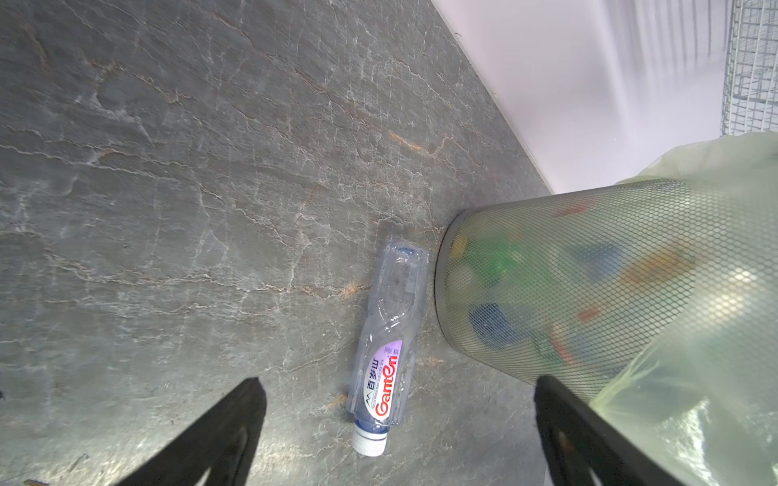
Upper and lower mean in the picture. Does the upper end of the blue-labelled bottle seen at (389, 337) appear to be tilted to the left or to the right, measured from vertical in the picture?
To the right
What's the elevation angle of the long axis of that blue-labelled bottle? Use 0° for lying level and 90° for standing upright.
5 deg
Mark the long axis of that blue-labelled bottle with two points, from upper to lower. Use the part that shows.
(408, 242) and (365, 455)
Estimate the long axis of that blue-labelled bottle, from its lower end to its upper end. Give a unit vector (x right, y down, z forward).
(0.22, -0.93, 0.29)
